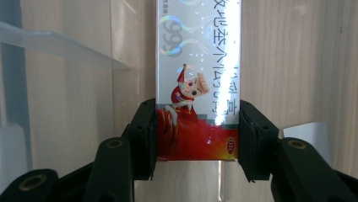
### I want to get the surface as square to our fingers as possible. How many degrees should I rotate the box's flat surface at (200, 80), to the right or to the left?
turn it 2° right

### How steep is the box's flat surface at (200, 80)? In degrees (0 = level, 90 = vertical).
3°

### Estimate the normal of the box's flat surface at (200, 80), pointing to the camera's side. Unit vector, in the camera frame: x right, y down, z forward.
(-0.02, 0.05, -1.00)

